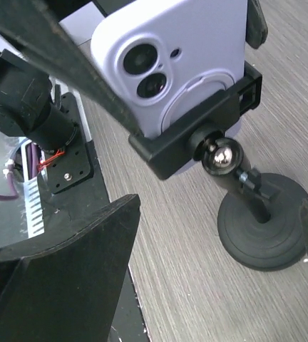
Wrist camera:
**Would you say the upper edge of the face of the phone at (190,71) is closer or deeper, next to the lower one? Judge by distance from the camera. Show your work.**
Normal (right, down, forward): x=0.53, y=0.71, z=-0.46
Result: closer

